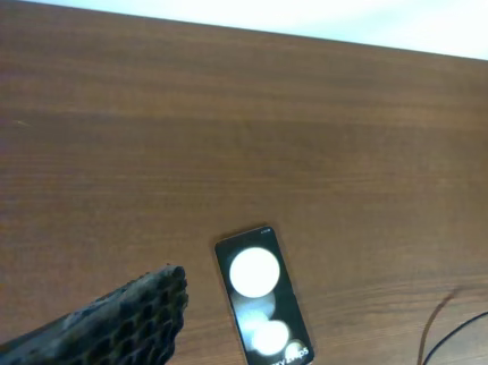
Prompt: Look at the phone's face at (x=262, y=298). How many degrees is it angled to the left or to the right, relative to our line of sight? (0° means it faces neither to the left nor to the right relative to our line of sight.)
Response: to the right by 6°

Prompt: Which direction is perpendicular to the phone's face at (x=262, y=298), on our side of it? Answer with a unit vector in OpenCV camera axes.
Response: x=0.07, y=-0.28, z=-0.96

